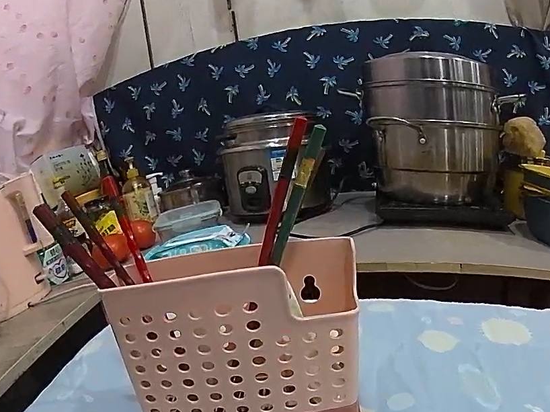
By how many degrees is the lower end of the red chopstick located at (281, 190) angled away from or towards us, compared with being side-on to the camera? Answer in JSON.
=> {"direction": "away", "degrees": 11}
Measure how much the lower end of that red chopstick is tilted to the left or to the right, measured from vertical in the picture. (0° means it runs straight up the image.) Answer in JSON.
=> {"direction": "left", "degrees": 15}
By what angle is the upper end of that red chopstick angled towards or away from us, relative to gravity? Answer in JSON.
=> {"direction": "towards", "degrees": 3}
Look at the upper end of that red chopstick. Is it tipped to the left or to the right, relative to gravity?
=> Right
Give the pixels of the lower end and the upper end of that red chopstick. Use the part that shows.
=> (262, 265) and (303, 116)
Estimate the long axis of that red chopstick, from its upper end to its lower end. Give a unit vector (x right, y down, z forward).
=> x=-0.23, y=0.95, z=0.22
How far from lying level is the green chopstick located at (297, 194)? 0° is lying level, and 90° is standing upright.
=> 66°
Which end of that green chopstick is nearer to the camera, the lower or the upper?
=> The upper end
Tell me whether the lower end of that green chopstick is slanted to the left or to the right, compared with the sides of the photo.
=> Left
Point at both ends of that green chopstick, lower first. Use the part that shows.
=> (274, 265) and (322, 125)
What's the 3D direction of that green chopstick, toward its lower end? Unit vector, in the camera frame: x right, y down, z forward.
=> x=-0.26, y=0.92, z=0.30
